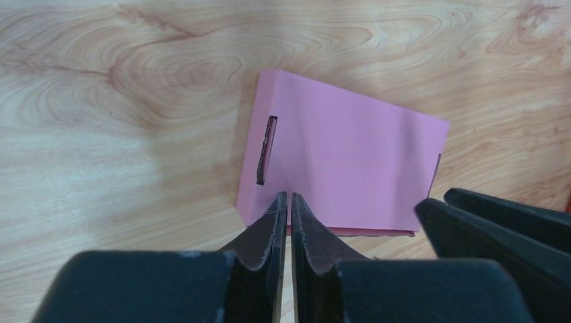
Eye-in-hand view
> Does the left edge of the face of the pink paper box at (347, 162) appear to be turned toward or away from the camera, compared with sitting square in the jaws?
Toward.
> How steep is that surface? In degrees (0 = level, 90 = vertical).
4 degrees.
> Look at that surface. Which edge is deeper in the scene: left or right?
Right.
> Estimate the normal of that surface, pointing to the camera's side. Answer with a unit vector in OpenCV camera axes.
(0.39, 0.13, -0.91)
